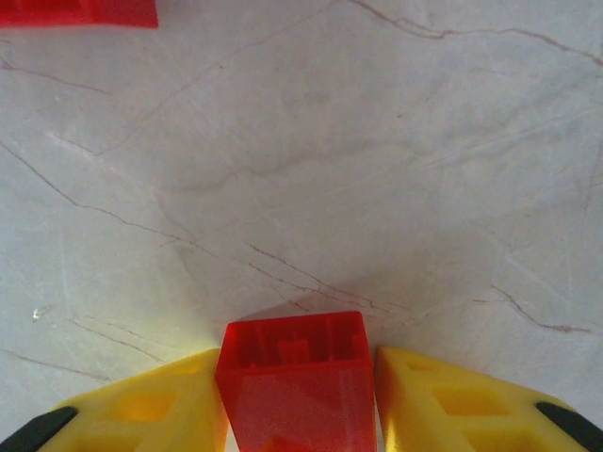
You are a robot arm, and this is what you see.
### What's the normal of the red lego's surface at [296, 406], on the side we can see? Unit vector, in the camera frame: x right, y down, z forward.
x=0.00, y=0.38, z=-0.93

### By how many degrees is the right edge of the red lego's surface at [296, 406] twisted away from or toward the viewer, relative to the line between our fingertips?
0 degrees.

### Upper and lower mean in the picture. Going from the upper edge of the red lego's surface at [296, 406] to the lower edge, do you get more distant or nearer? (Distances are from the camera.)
More distant.

